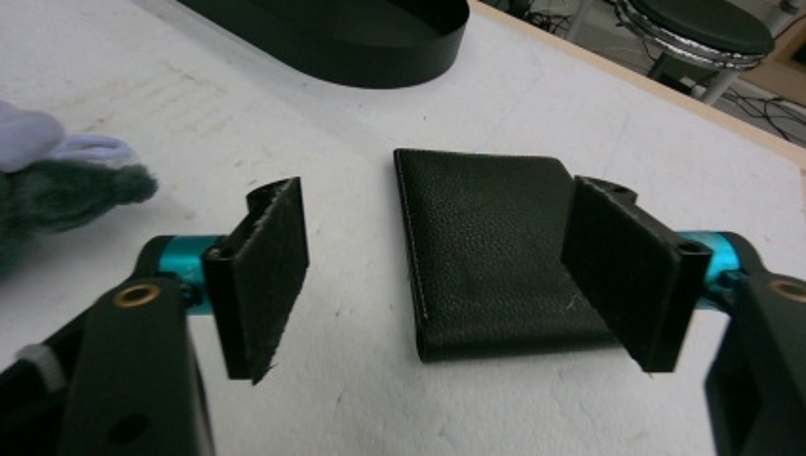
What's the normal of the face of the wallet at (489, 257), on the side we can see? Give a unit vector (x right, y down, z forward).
[0.15, -0.63, -0.76]
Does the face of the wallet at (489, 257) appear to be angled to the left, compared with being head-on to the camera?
No.
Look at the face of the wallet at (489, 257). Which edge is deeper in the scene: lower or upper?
Upper.
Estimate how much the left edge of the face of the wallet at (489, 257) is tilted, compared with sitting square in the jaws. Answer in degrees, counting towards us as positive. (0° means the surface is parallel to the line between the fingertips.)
8
